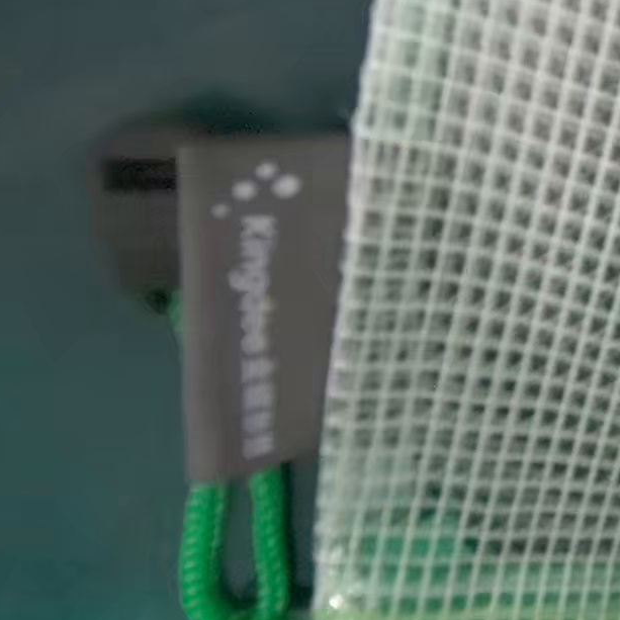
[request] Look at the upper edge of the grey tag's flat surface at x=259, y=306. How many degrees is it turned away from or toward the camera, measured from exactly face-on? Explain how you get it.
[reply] Normal (right, down, forward): [-0.14, 0.44, -0.89]
Result: toward the camera by 26 deg
